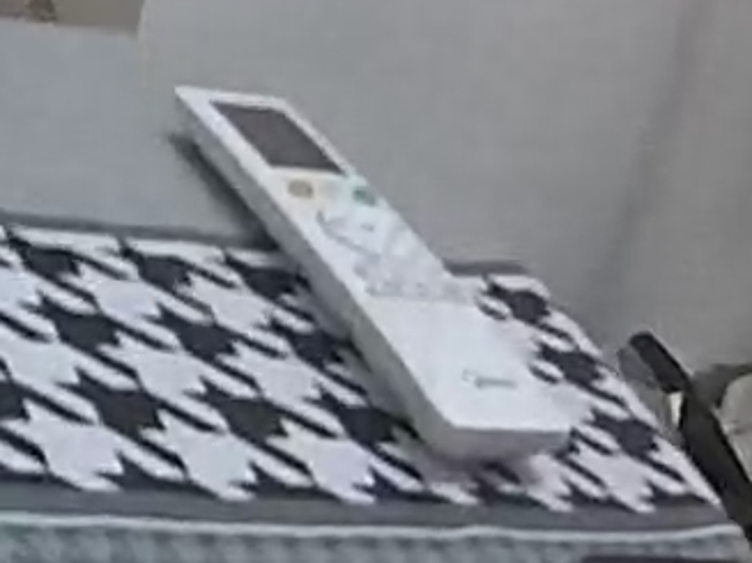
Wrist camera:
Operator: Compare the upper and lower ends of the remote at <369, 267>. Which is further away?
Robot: the upper end
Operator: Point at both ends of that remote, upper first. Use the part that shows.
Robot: <190, 73> and <531, 473>
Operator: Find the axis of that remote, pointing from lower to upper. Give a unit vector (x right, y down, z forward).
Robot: [-0.51, -0.53, 0.67]
